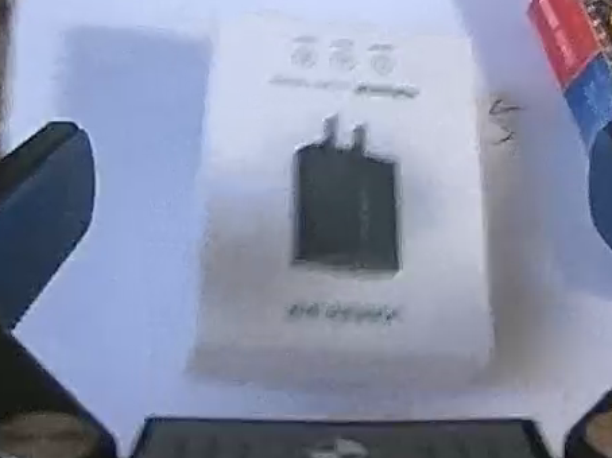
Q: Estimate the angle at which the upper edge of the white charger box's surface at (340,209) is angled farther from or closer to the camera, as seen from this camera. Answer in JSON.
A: {"direction": "farther", "degrees": 23}
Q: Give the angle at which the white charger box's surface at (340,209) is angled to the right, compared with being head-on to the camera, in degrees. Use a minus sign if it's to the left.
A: 12
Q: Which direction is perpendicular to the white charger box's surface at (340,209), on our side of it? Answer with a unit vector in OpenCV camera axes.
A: (0.17, -0.36, -0.92)
